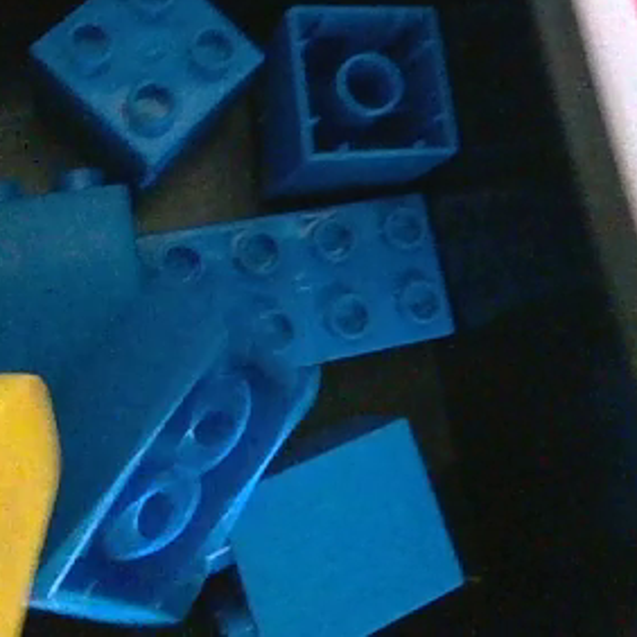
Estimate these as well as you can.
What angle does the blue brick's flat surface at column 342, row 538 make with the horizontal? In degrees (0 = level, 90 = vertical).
1°.
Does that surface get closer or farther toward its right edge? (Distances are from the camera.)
Farther.
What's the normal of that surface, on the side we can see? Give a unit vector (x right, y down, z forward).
x=0.27, y=-0.10, z=-0.96
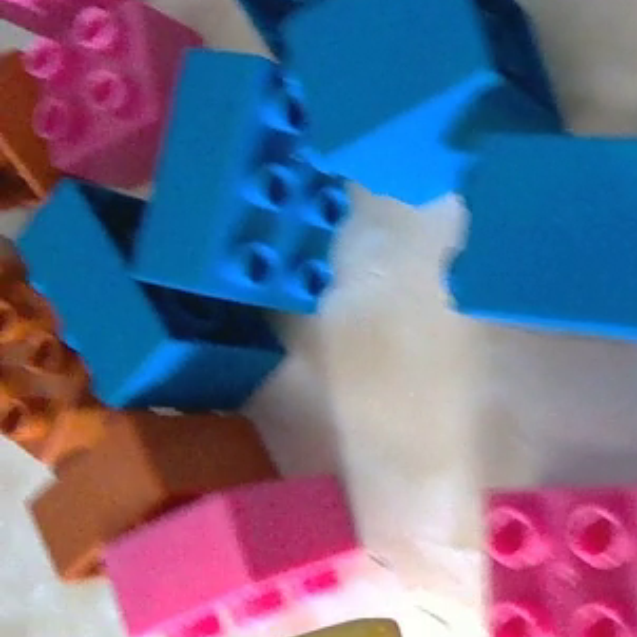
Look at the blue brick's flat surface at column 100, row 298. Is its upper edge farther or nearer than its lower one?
Farther.
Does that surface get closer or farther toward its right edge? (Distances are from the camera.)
Closer.
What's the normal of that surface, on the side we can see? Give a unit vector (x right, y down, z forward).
x=-0.65, y=-0.13, z=-0.75
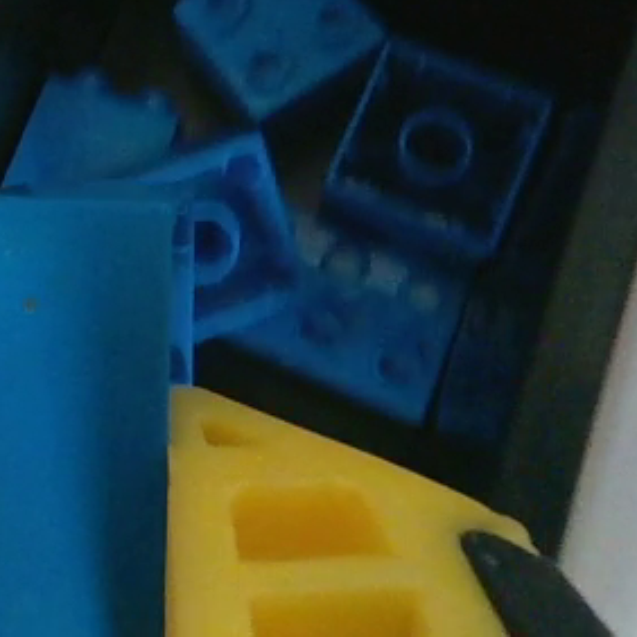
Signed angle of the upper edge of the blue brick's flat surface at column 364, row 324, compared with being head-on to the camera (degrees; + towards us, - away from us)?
-3
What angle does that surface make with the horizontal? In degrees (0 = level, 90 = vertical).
2°.
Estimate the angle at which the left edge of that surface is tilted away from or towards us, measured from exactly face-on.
4° towards.
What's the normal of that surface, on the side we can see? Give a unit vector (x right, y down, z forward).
x=0.03, y=-0.06, z=-1.00
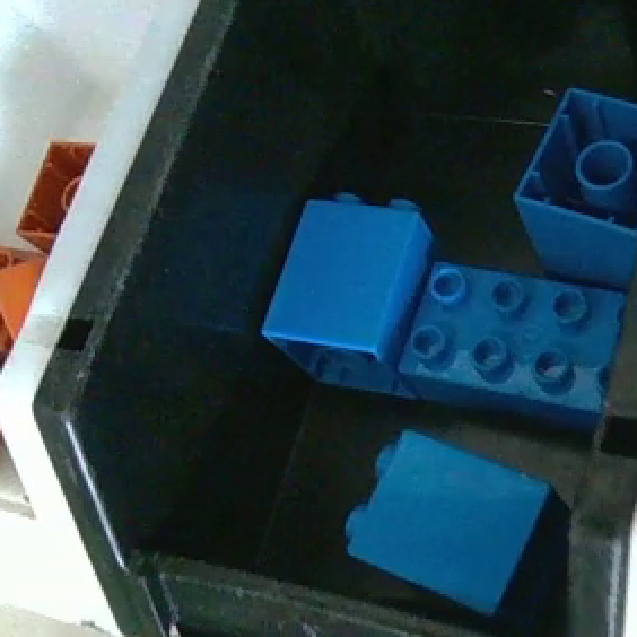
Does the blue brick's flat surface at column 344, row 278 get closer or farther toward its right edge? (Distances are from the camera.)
Closer.
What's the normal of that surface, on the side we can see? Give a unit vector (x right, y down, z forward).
x=-0.38, y=-0.43, z=-0.82
